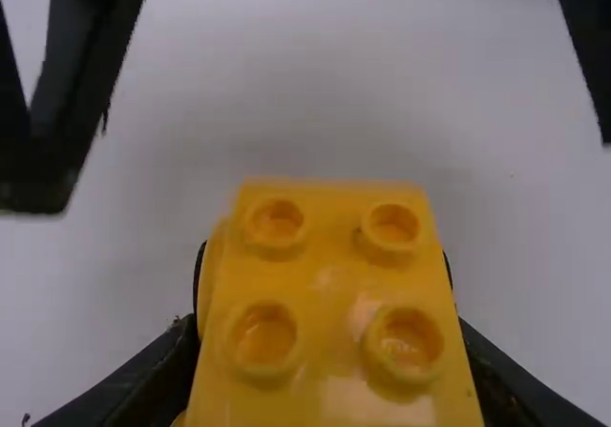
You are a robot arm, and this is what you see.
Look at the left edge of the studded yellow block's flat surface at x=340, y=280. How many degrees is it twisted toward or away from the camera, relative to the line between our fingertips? Toward the camera by 2°.
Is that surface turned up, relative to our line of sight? Yes.
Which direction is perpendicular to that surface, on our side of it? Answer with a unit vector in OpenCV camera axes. x=0.02, y=-0.59, z=-0.81
